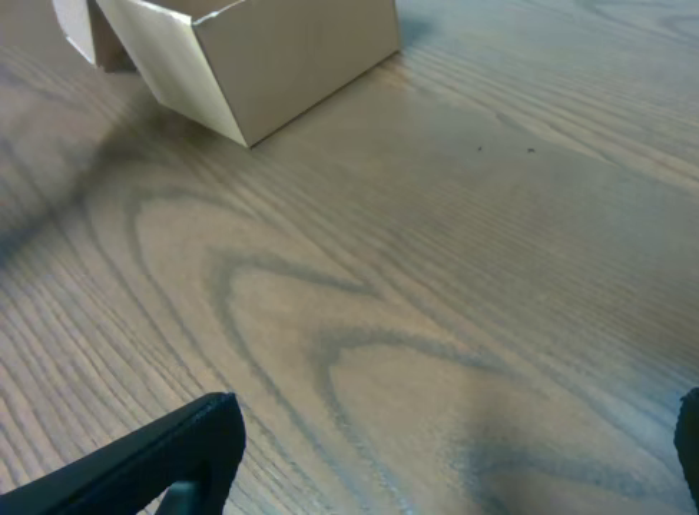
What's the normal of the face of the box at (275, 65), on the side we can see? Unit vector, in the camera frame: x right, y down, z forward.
[0.72, 0.45, -0.53]
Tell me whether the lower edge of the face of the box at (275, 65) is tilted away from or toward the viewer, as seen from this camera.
away
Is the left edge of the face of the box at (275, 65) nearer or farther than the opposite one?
nearer
